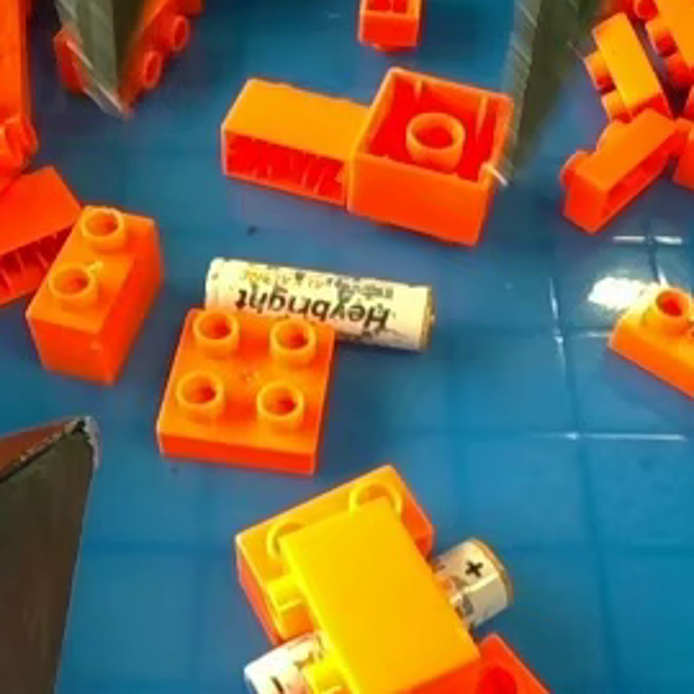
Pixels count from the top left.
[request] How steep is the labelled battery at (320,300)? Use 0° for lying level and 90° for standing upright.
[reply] 4 degrees.
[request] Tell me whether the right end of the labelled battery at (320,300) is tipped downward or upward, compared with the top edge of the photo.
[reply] Down.
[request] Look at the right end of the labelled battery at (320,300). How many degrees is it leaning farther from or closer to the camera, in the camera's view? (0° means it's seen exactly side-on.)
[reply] Closer by 3 degrees.
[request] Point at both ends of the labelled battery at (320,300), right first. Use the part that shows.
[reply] (432,325) and (207,275)
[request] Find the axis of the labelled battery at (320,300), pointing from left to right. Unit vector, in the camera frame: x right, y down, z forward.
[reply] x=0.98, y=0.22, z=-0.02
